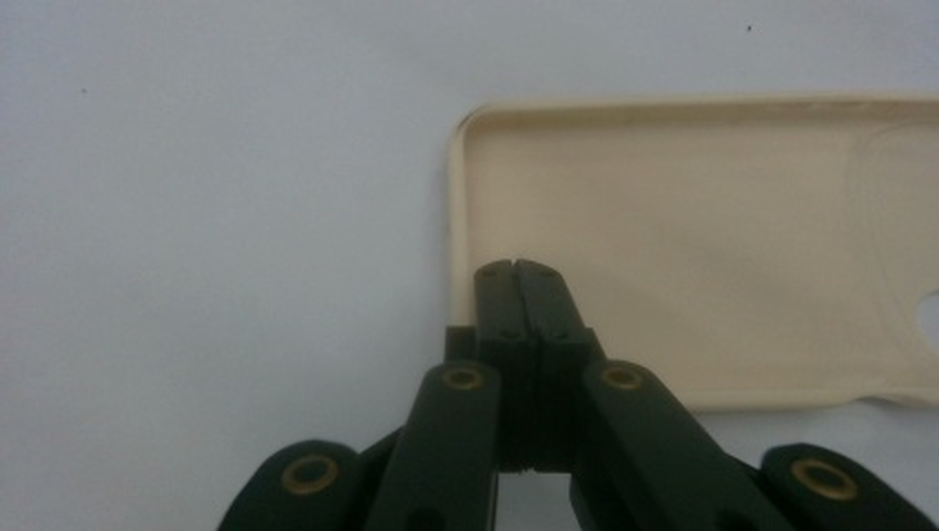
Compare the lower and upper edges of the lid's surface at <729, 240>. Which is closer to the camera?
lower

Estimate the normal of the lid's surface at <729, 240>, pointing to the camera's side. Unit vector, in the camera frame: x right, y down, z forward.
[-0.02, -0.28, -0.96]

